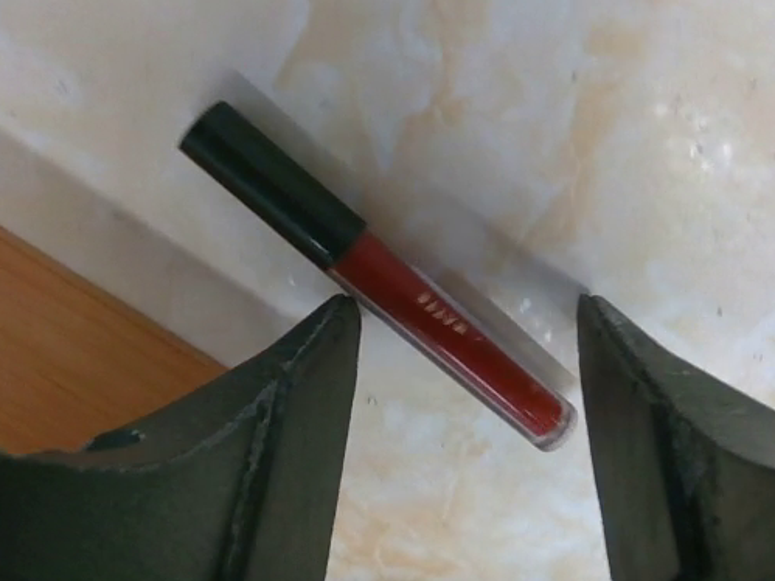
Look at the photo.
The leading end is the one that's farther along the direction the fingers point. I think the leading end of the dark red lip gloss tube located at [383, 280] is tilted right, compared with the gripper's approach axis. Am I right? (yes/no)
no
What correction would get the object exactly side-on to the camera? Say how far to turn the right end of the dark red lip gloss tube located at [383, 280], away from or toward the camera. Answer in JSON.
{"turn": "toward", "degrees": 12}
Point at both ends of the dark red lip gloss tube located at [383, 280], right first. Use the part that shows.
[566, 437] and [197, 120]
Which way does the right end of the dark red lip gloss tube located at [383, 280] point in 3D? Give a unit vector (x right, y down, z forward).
[0.74, 0.64, 0.19]
